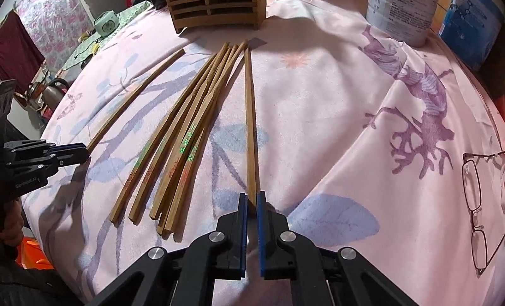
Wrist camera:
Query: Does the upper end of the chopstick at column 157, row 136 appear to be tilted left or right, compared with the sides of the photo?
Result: Right.
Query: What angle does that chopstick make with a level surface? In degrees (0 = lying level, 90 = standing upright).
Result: 1°.
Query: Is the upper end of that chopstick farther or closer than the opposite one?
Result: Farther.
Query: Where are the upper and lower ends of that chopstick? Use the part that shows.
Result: column 216, row 57 and column 112, row 222
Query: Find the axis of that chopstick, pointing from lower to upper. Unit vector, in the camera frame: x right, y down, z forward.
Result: x=0.36, y=-0.84, z=0.40
